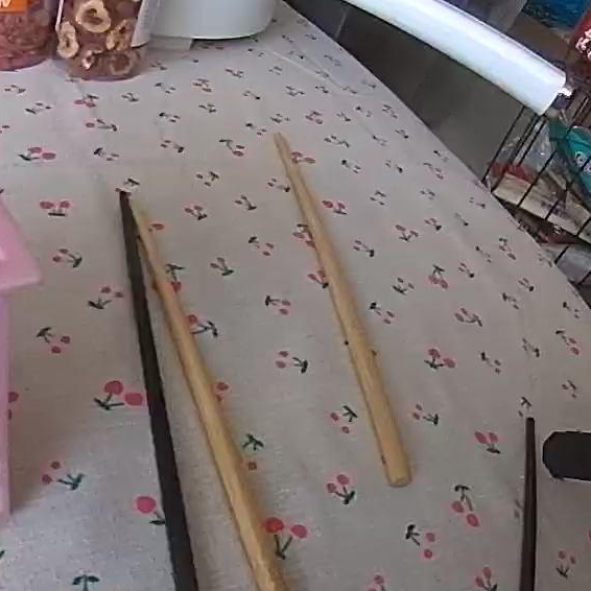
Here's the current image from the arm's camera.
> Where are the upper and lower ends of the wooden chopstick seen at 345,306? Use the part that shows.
277,132 and 401,485
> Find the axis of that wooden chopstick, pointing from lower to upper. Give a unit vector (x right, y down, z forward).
(-0.20, -0.70, 0.68)
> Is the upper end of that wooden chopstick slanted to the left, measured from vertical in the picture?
yes
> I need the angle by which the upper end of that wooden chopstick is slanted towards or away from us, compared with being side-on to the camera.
45 deg away
